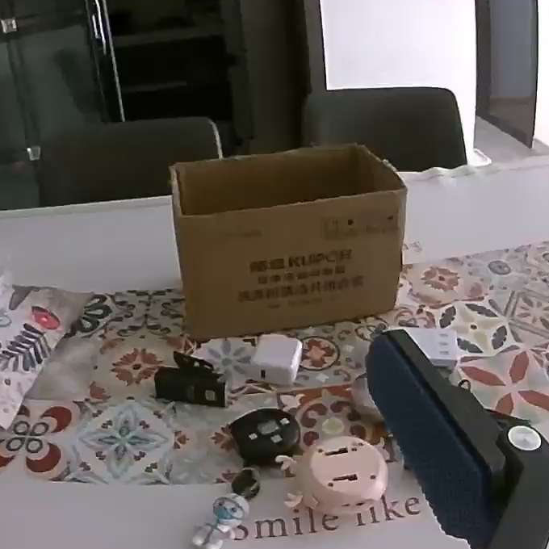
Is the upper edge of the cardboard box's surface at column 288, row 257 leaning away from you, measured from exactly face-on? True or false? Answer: False.
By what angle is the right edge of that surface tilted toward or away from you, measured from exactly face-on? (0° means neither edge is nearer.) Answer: 12° away from me.
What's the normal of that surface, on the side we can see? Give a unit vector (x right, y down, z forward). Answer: (0.15, 0.54, -0.83)
